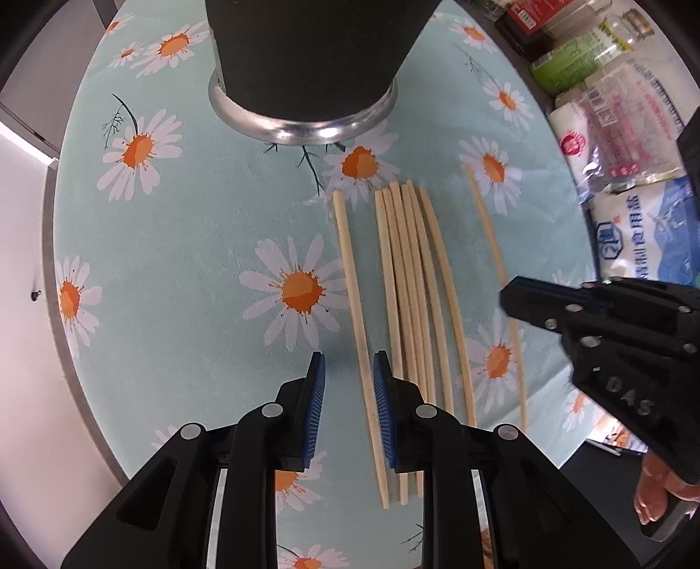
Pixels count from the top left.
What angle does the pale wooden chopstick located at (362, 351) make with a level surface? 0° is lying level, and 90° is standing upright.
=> 0°.
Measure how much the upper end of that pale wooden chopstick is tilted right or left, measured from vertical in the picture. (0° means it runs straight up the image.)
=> Left by 9°.
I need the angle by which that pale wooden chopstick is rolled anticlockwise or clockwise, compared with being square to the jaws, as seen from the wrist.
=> Anticlockwise by 10°.
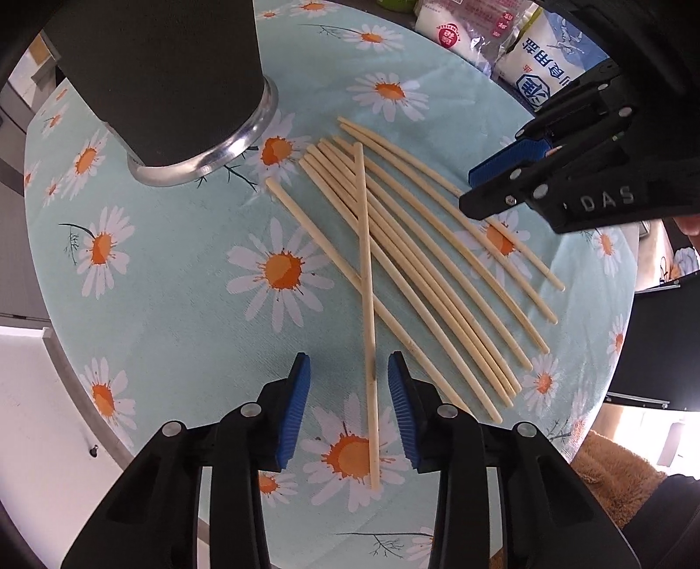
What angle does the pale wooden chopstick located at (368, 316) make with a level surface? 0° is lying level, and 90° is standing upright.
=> 1°.
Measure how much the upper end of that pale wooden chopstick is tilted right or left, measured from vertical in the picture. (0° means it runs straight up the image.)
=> Left by 3°.
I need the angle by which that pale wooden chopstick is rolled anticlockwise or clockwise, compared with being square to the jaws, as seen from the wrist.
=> Anticlockwise by 3°.
